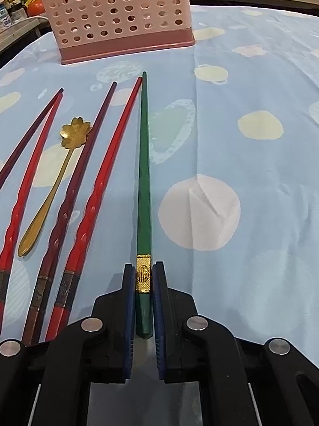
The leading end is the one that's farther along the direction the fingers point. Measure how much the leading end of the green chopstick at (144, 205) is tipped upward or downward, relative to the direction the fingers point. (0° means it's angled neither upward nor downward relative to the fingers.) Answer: Up by 38 deg
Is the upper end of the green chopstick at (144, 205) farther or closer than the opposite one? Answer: Farther
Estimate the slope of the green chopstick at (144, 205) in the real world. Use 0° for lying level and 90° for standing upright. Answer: 2 deg
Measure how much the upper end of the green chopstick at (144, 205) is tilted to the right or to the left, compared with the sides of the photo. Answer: 0 deg
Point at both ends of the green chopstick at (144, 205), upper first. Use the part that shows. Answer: (144, 71) and (144, 338)
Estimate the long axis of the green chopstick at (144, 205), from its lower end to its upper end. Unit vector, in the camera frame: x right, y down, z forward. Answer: x=-0.03, y=-0.81, z=0.59
